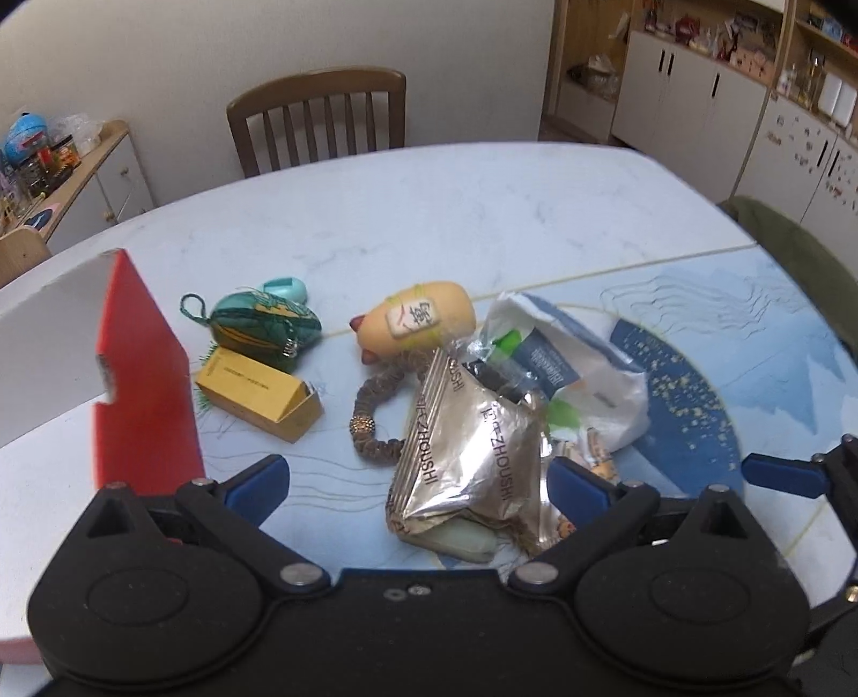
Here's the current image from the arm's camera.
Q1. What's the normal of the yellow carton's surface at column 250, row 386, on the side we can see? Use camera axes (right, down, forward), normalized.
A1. (0.02, -0.58, -0.82)

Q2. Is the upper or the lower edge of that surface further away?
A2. upper

